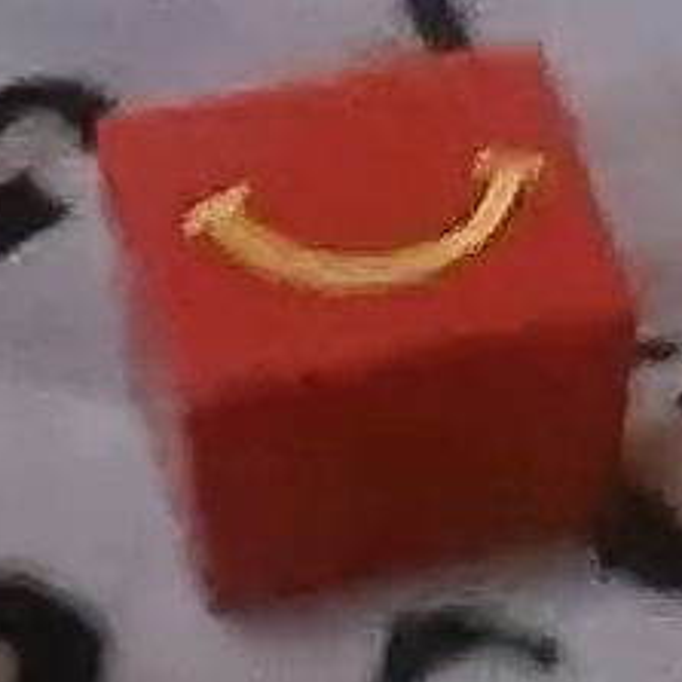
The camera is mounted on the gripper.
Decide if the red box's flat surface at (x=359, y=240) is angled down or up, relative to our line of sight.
up
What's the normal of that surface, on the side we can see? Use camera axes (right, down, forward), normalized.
[-0.03, -0.64, -0.77]
